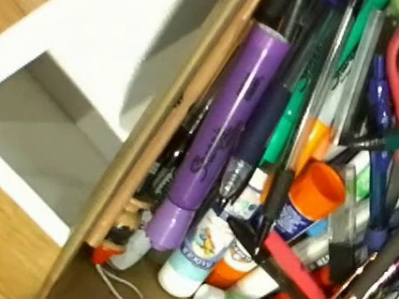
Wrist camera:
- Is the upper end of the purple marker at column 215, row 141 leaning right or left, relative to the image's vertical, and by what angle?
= Right by 28°.
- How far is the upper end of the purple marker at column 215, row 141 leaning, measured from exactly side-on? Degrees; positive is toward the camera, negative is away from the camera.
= 20
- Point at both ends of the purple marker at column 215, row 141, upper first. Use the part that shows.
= column 274, row 31 and column 157, row 249
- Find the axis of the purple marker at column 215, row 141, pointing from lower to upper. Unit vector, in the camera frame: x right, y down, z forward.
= x=0.44, y=-0.82, z=-0.35
